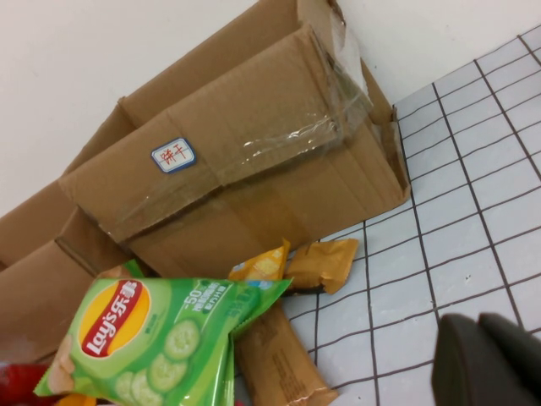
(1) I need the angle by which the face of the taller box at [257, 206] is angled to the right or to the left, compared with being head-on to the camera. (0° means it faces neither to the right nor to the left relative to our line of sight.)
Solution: 3° to the left.
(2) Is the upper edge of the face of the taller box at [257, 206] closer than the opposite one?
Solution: Yes.
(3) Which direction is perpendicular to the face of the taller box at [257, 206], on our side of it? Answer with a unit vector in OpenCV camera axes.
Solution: [-0.02, 0.69, -0.72]
